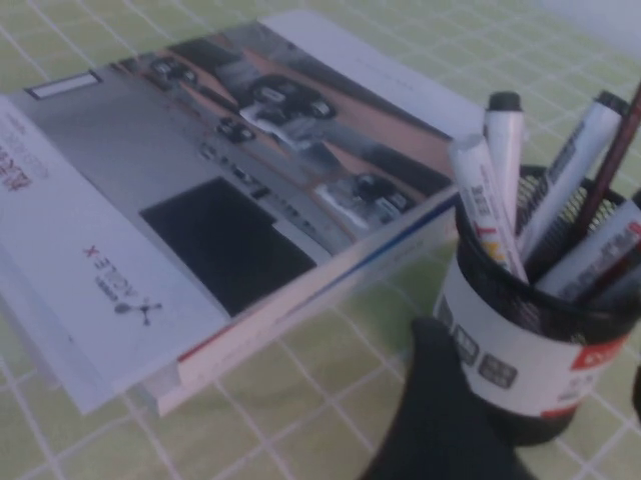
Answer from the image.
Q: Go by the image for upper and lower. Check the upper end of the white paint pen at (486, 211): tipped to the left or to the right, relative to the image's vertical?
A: Left.
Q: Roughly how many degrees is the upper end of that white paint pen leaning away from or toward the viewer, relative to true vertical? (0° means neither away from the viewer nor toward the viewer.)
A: Away by 1 degree.
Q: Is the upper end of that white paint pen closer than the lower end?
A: Yes.
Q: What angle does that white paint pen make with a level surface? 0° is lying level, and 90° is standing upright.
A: 56 degrees.
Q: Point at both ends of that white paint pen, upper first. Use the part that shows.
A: (457, 138) and (515, 284)
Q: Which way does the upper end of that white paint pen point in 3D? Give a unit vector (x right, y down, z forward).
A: (-0.44, -0.79, -0.42)
